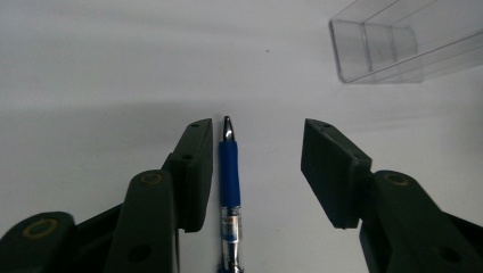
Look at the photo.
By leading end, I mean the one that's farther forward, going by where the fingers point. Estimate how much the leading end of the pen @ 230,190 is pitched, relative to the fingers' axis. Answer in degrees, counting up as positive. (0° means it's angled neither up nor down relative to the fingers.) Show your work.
Ends: upper 227,116; lower 233,272
Axis, lower to upper (right, down, forward): [-0.05, -0.99, 0.12]
Fingers: [0.00, -0.30, 0.95]
Result: 66
